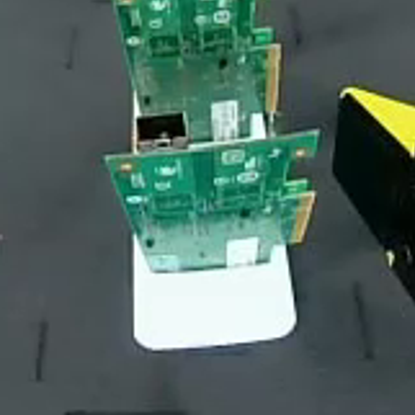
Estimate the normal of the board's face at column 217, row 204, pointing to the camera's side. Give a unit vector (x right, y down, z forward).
(0.09, 0.90, -0.43)

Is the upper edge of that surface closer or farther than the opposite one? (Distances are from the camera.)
closer

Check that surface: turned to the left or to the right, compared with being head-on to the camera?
right

